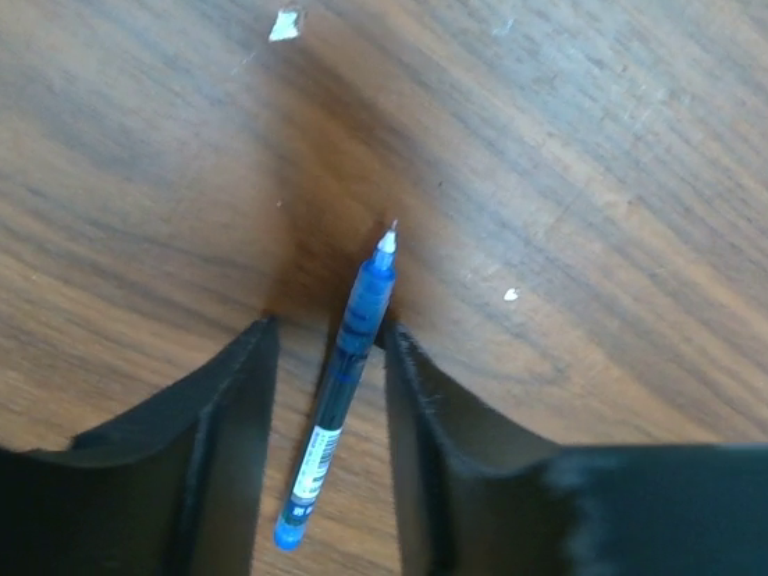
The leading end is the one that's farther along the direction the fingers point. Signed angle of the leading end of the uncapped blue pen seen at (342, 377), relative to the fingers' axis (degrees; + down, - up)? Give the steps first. Ends: upper (391, 223); lower (286, 551)
Axis, lower to upper (right, down, forward): [0.28, -0.85, -0.45]
Fingers: [-0.04, -0.79, 0.61]
Result: -66
